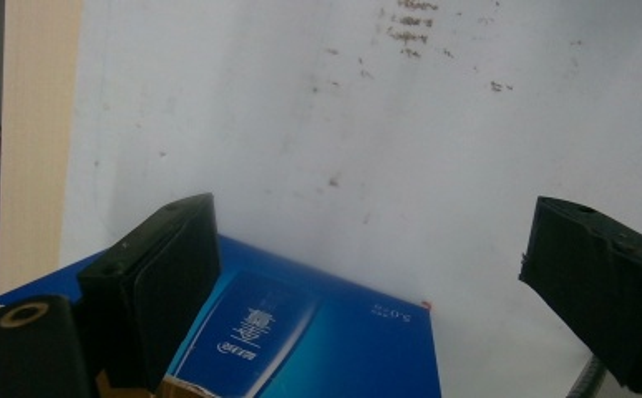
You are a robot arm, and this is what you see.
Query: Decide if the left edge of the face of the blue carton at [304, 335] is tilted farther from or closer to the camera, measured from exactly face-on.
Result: Closer
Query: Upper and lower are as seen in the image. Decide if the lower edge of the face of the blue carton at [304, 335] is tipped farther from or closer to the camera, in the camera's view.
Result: Closer
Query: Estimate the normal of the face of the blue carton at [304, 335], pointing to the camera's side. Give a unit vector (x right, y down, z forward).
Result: x=0.28, y=-0.92, z=-0.28
